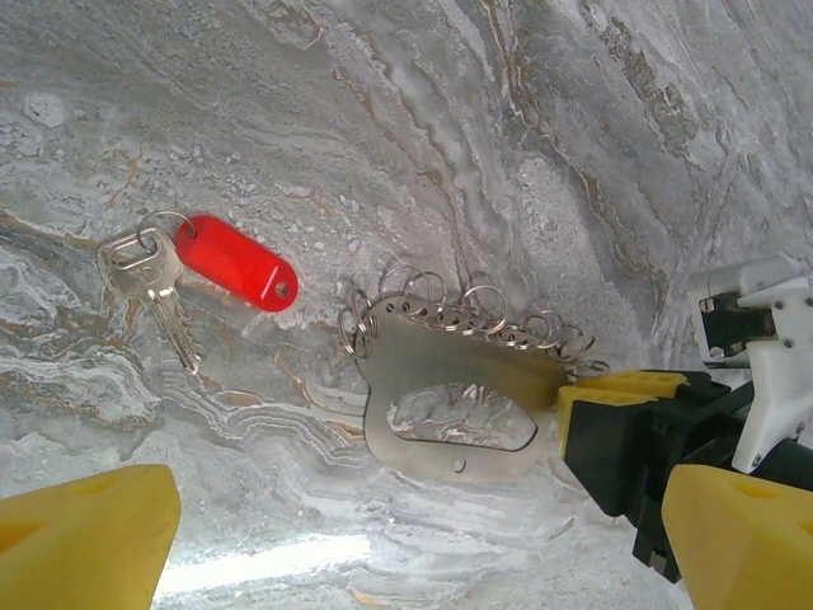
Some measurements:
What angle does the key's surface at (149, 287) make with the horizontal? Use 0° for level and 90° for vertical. 1 degree
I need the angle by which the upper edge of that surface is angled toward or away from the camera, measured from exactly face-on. 2 degrees toward
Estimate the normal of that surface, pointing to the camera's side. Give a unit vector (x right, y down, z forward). (0.54, 0.06, -0.84)
